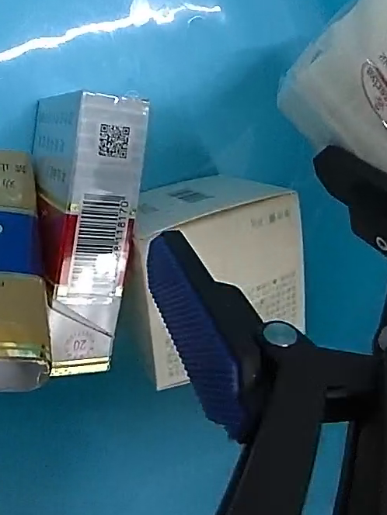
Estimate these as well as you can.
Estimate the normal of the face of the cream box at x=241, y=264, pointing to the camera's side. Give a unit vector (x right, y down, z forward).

x=0.40, y=0.19, z=-0.90

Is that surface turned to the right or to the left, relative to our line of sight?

right

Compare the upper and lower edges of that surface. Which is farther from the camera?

lower

